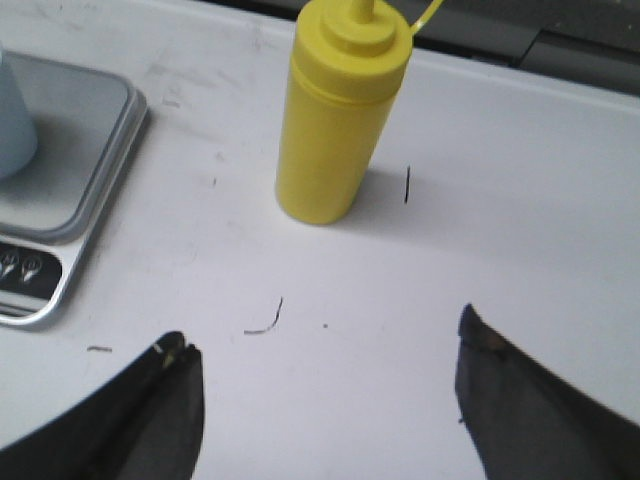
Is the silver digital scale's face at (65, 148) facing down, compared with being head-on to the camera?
Nope
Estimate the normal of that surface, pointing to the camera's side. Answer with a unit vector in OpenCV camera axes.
(0.16, -0.41, -0.90)
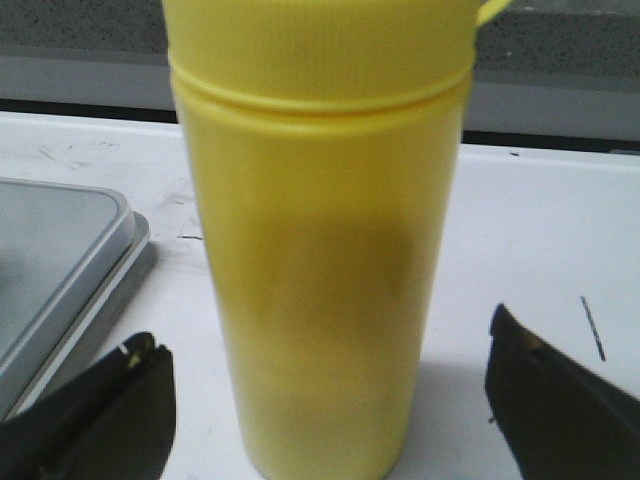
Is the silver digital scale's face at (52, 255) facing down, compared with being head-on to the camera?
Nope
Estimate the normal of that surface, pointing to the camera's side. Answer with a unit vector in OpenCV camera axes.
(0.02, -0.76, -0.65)
